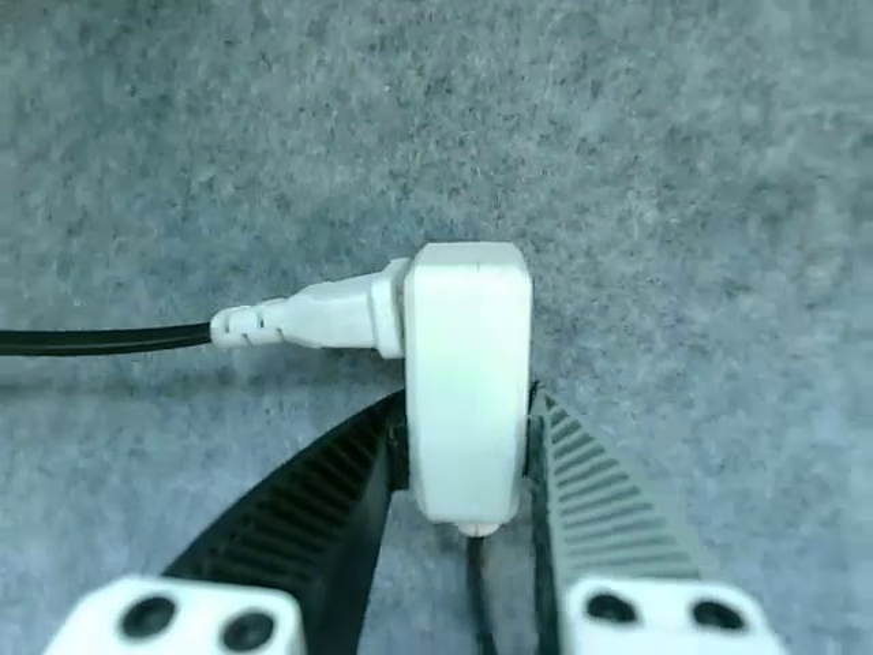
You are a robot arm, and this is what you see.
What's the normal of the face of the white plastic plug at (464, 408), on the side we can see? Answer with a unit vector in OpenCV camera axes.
(-0.18, 0.25, -0.95)
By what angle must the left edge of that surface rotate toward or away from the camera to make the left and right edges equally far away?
Turn it 8 deg toward the camera
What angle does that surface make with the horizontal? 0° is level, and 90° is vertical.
10 deg
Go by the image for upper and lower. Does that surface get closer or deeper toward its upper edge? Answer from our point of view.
Closer
